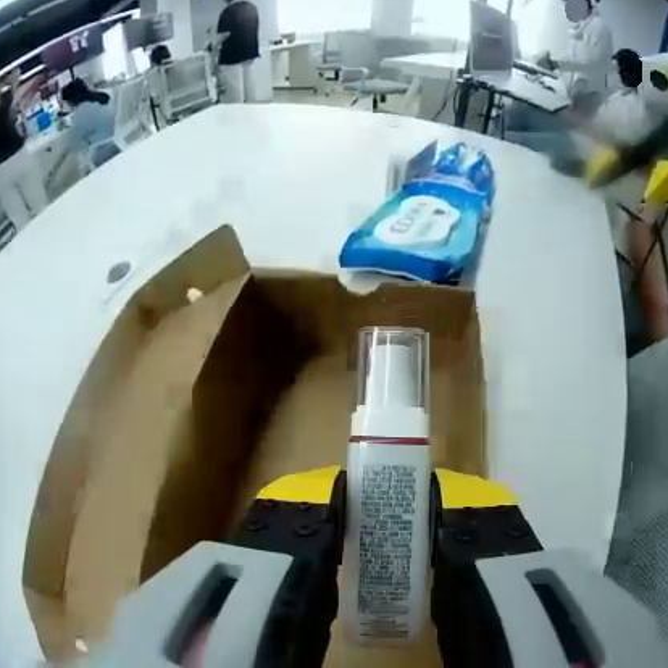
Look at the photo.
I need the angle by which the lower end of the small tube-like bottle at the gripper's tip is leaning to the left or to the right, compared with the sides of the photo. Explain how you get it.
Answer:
Ends: lower (382, 644); upper (393, 329)
Result: 2° left
